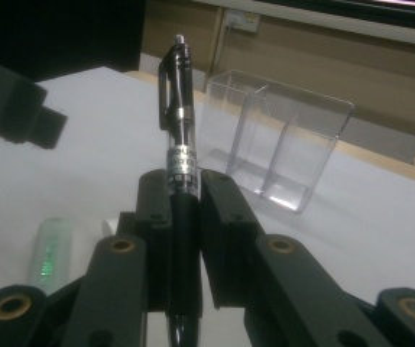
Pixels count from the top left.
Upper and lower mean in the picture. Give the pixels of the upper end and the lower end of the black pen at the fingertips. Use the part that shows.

(173, 35) and (191, 346)

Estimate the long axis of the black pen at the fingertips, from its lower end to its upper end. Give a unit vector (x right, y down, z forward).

(-0.09, -0.85, 0.52)

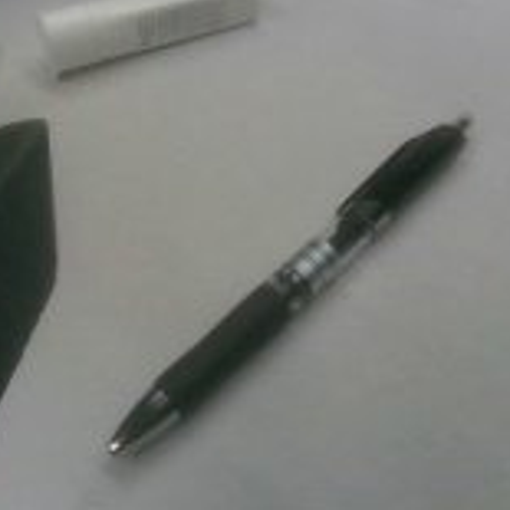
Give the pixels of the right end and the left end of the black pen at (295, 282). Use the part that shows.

(465, 116) and (113, 456)

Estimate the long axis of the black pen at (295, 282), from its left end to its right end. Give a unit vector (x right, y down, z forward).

(0.67, -0.58, 0.46)

